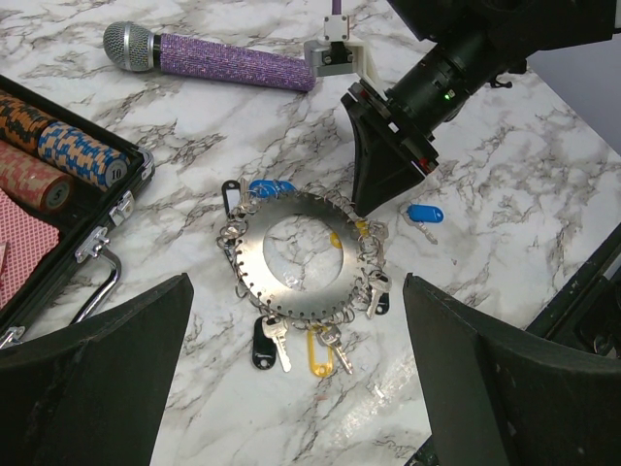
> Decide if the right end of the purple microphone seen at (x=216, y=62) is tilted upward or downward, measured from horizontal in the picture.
downward
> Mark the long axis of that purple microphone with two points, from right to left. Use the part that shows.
(x=315, y=79) and (x=103, y=43)
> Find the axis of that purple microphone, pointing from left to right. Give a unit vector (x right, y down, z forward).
[0.95, 0.03, 0.32]
